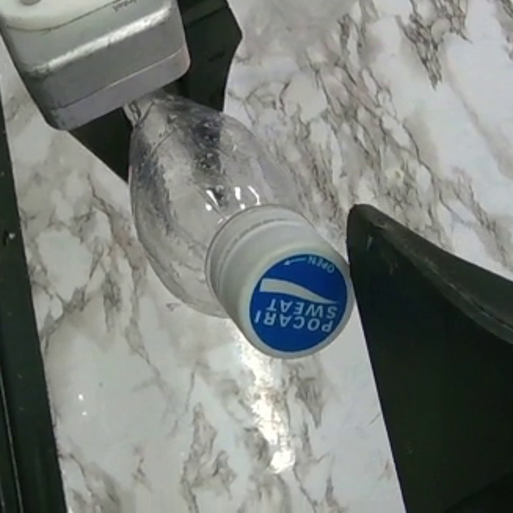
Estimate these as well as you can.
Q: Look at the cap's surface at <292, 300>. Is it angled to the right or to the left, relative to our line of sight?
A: right
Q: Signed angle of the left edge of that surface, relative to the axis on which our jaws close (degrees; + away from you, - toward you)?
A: -10
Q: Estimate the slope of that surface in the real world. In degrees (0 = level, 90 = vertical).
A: 23 deg
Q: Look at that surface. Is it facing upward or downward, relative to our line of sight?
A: down
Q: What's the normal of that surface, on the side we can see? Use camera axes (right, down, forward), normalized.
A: (0.25, 0.40, -0.88)
